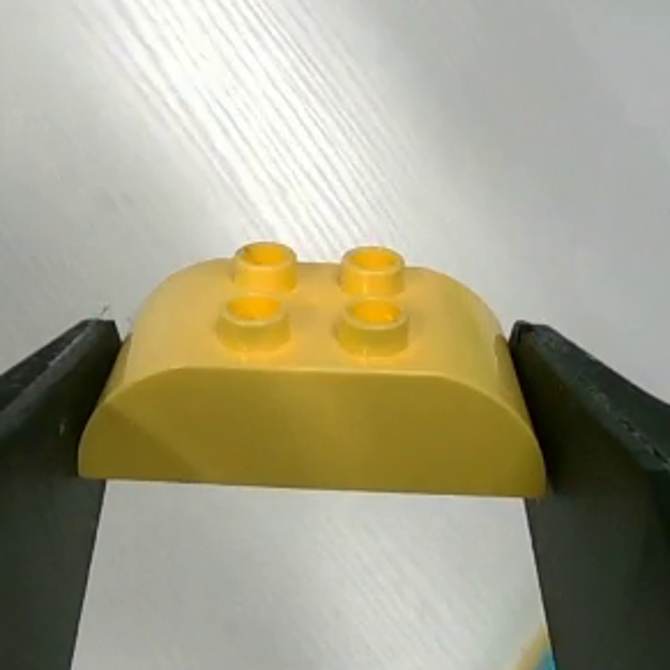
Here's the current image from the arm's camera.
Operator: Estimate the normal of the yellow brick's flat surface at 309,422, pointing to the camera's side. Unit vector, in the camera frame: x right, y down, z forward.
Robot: x=-0.03, y=0.50, z=-0.87
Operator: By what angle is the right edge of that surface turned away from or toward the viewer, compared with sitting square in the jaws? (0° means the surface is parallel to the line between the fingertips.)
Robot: 2° toward.
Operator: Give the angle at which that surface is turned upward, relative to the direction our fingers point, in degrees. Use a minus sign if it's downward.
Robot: 26
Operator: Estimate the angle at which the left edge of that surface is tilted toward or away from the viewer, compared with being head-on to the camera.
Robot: 4° away.
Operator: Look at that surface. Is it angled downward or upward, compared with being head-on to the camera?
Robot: Down.
